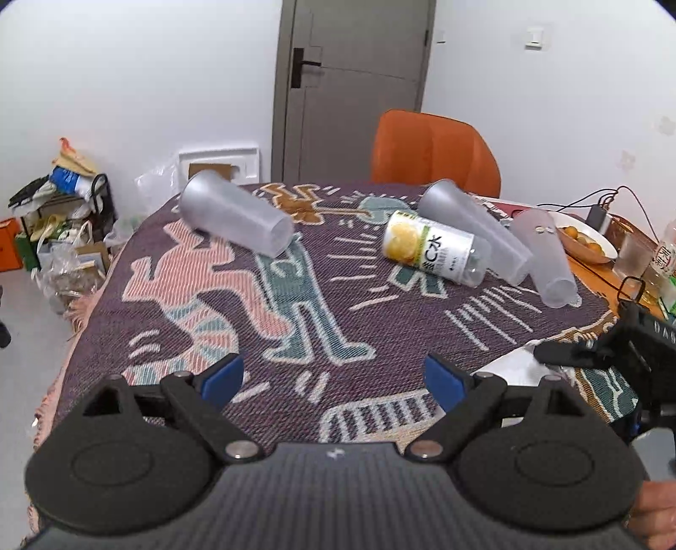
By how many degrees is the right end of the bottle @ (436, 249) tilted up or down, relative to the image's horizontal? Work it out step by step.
Ends: right (486, 271); left (386, 228)
Result: down by 23 degrees

